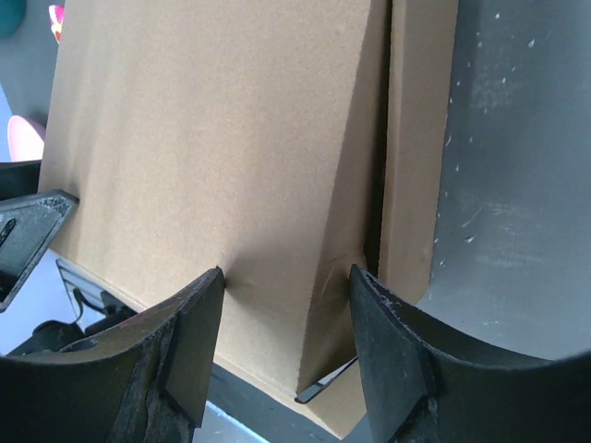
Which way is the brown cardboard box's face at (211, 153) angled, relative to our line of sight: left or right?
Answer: left
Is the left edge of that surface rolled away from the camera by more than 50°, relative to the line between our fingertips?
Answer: no
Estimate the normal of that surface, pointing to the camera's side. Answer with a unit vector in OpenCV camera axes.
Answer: [-0.57, -0.02, -0.82]
